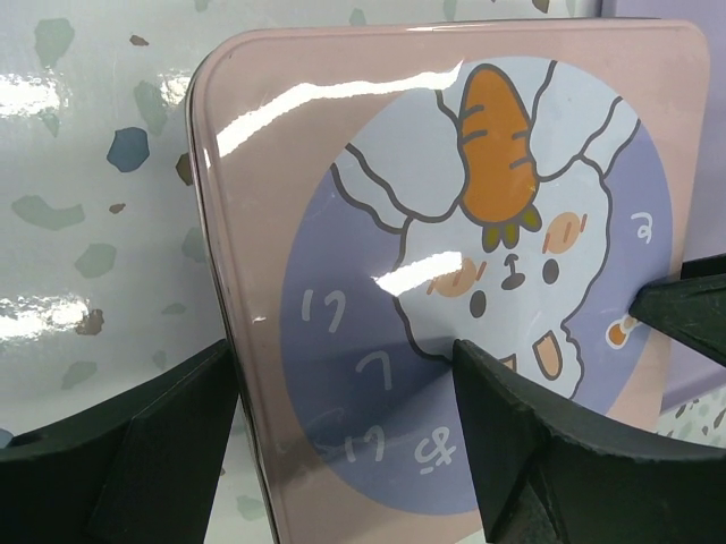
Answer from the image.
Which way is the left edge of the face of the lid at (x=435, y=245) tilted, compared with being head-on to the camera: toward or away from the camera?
toward the camera
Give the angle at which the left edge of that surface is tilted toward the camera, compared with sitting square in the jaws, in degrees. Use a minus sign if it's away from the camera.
22
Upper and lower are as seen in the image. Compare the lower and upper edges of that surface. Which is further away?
the lower edge
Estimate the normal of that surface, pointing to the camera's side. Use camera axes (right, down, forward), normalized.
(0.37, 0.22, -0.90)
